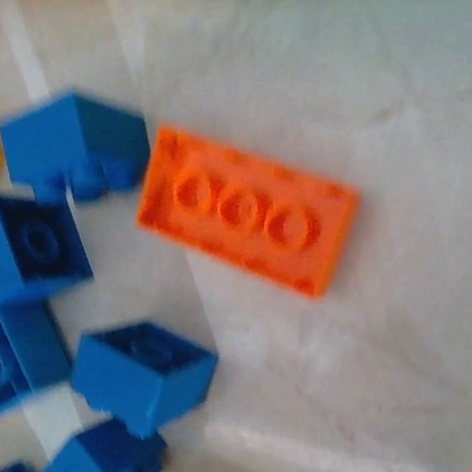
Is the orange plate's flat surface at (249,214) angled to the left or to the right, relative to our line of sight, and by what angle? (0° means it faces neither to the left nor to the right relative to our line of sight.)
to the left by 25 deg
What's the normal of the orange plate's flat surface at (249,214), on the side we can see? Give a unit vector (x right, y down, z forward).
x=-0.45, y=-0.03, z=-0.89
